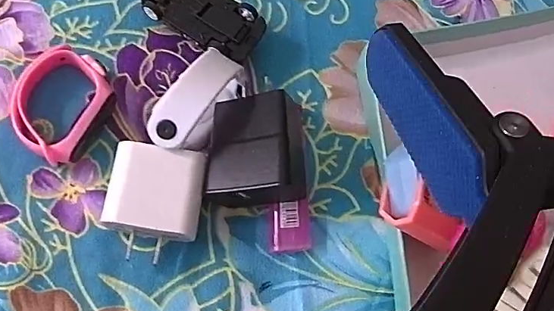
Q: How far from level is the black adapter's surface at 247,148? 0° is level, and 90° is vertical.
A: 31°
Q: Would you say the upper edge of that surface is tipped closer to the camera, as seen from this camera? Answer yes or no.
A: no
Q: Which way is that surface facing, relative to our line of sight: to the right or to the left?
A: left
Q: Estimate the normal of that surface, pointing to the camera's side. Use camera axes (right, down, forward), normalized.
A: [-0.33, -0.33, -0.88]
